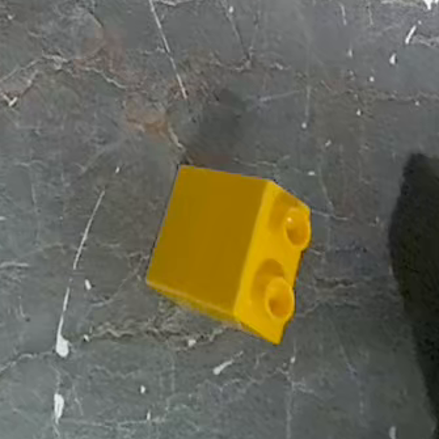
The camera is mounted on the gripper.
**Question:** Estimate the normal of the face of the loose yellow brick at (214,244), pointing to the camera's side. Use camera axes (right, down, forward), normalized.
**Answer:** (-0.72, -0.36, -0.60)

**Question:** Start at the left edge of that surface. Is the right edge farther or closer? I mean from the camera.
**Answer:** closer

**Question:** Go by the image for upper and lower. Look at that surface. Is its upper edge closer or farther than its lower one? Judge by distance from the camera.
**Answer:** farther

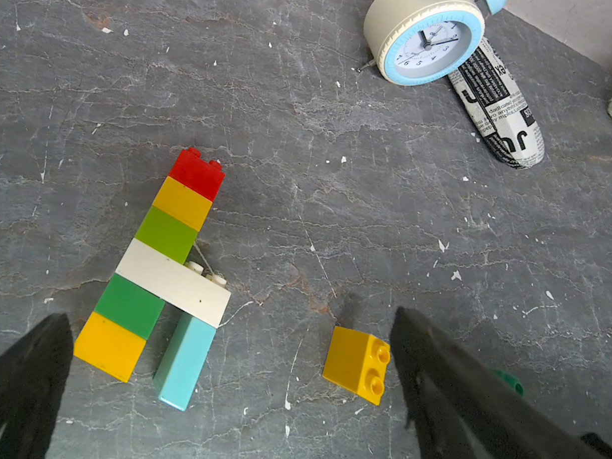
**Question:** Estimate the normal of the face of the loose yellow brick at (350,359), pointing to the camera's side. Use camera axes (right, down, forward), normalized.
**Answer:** (-0.82, -0.41, -0.39)

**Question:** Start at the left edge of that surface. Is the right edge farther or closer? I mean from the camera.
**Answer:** closer

